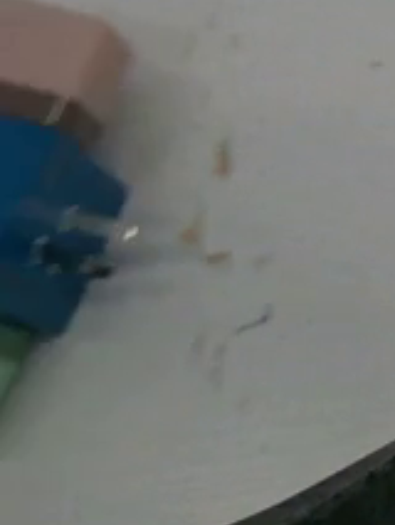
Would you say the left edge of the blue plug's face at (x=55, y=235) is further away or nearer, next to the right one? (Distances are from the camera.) Nearer
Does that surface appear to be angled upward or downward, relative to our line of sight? Down
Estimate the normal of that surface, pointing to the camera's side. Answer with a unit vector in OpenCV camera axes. [0.89, 0.24, -0.39]
